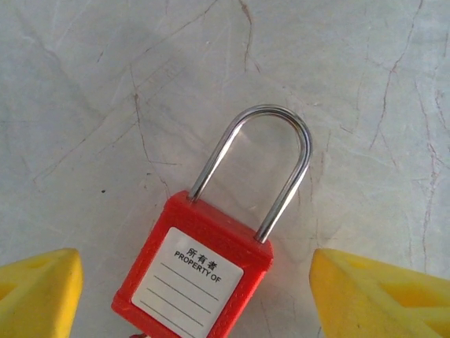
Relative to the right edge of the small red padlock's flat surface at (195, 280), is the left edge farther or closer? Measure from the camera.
Farther.
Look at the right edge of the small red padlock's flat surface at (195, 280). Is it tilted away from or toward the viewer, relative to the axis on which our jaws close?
Toward.
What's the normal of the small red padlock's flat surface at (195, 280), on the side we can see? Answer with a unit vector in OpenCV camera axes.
x=-0.10, y=0.05, z=-0.99
